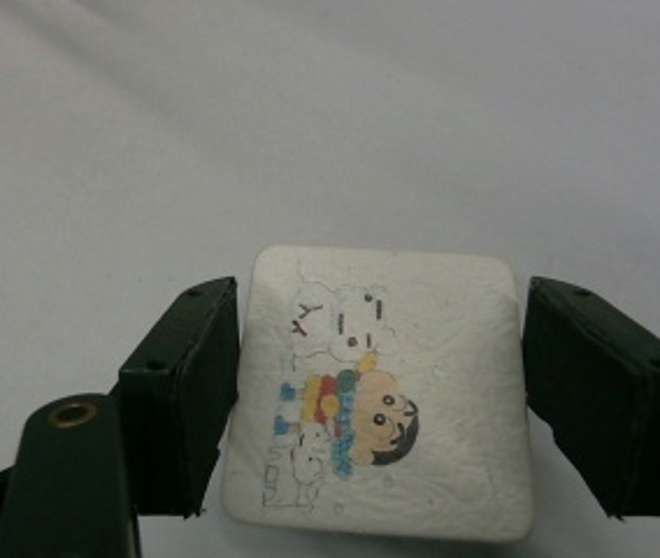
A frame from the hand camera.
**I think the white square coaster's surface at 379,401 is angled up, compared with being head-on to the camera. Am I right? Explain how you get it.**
Normal (right, down, forward): (-0.03, -0.44, -0.90)
Result: Yes

